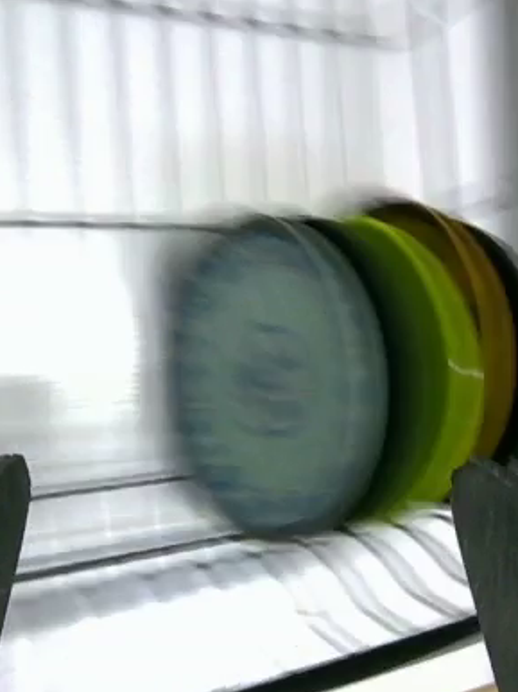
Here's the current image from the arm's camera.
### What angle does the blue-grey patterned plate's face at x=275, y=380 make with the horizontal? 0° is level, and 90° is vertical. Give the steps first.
Normal (right, down, forward): x=-0.76, y=0.06, z=-0.64
Up: x=0.46, y=0.03, z=-0.89
Result: 77°

